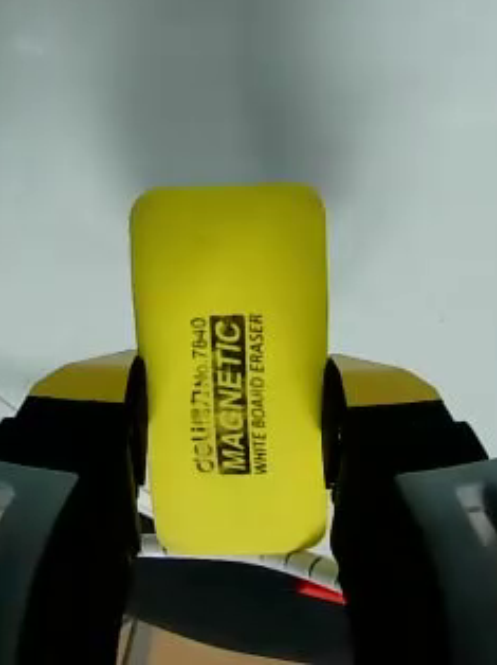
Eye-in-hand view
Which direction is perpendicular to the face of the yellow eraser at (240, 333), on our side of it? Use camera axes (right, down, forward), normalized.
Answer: [0.06, 0.11, -0.99]
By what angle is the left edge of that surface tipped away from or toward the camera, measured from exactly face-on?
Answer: 3 degrees toward.
